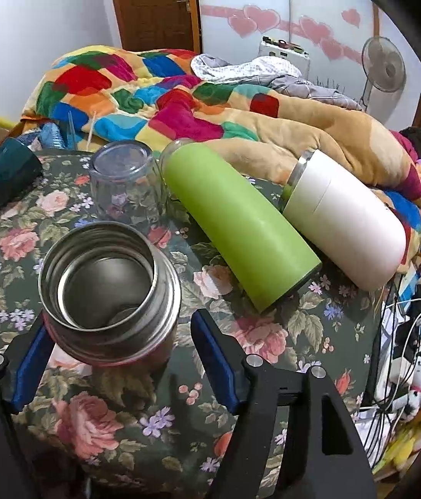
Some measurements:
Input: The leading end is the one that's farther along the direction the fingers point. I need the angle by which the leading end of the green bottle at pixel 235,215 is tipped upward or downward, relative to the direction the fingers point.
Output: Up by 39 degrees
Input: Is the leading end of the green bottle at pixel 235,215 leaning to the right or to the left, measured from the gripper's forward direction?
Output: Left
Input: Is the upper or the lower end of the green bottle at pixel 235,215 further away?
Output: Upper
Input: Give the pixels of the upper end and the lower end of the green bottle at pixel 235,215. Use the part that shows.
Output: 166,147 and 294,291
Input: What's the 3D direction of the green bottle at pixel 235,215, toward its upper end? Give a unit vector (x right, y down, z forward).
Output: [-0.57, -0.74, 0.37]
